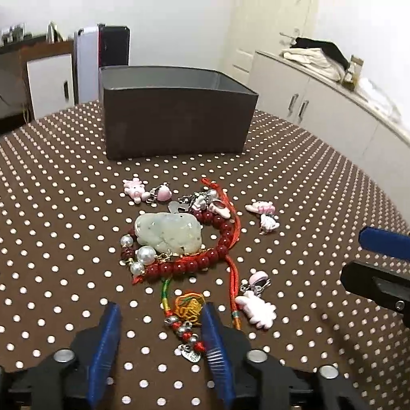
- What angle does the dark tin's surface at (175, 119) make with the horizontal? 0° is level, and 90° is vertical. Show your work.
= Normal (right, down, forward): x=0.37, y=0.68, z=-0.63
Up: x=0.21, y=-0.73, z=-0.65
Result: 90°.
